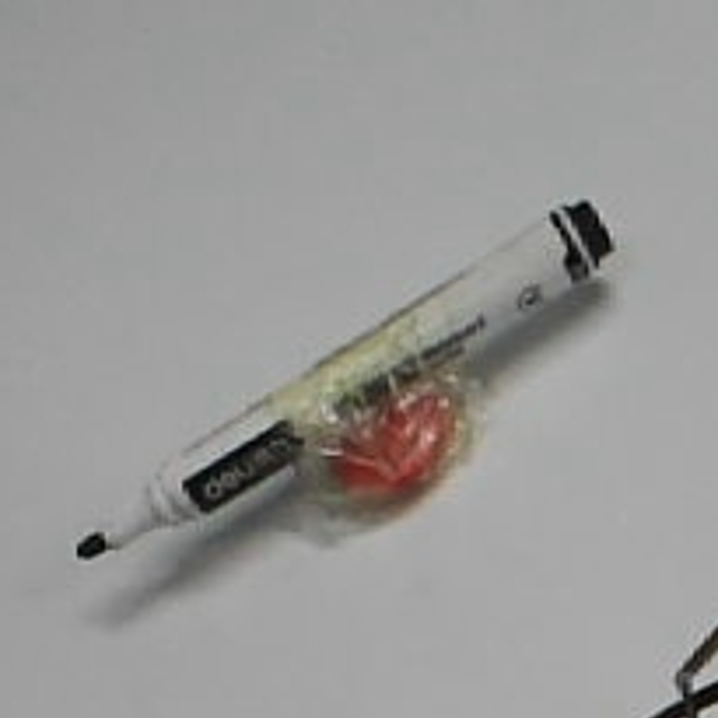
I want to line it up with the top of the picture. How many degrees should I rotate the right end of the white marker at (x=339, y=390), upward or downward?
Turn it 32 degrees down.

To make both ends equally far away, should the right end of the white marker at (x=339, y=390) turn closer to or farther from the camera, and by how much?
Turn it 7 degrees farther from the camera.

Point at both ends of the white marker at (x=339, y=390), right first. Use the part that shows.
(x=601, y=222) and (x=79, y=555)

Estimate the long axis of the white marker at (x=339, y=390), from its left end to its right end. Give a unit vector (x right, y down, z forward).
[0.84, -0.53, -0.10]

